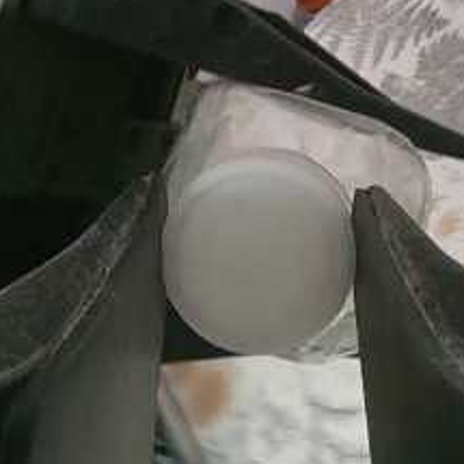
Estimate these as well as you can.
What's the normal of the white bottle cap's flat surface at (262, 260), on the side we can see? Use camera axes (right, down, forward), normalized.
x=0.07, y=0.33, z=-0.94
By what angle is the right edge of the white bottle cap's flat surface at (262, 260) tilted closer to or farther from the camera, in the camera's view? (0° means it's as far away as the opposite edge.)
Farther by 6°.
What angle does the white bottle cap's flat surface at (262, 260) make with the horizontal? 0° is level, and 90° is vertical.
70°.
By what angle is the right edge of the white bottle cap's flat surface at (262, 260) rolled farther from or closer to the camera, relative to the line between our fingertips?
Farther by 7°.
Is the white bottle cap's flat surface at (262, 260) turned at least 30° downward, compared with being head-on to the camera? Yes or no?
No.
